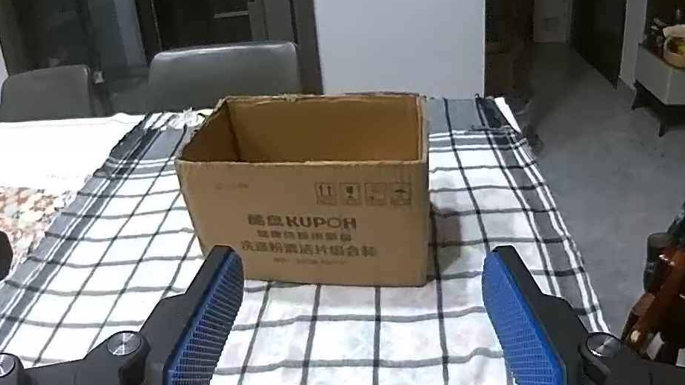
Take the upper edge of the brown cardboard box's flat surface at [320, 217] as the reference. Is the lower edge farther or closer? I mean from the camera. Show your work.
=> Normal (right, down, forward): [-0.14, 0.59, -0.79]
Result: Farther
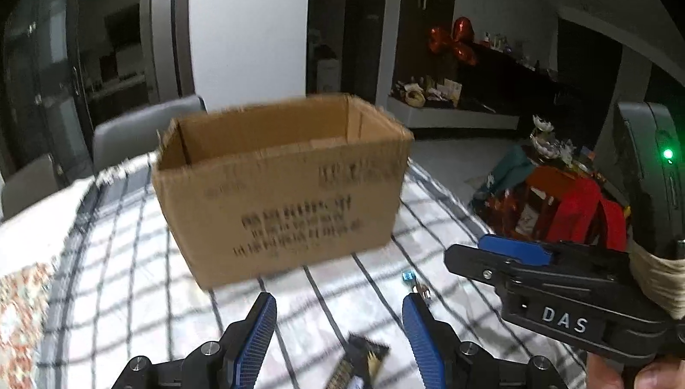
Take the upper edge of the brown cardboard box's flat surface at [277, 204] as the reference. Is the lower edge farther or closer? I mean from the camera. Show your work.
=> Normal (right, down, forward): [0.37, 0.57, -0.73]
Result: Farther
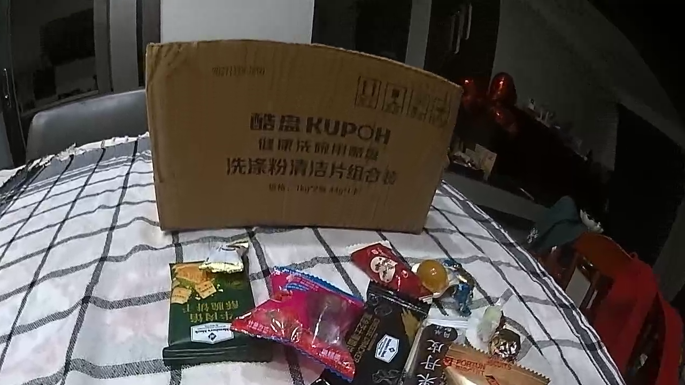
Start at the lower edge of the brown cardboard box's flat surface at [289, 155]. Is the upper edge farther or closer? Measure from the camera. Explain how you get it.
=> Normal (right, down, forward): [0.33, 0.42, -0.85]
Result: Closer
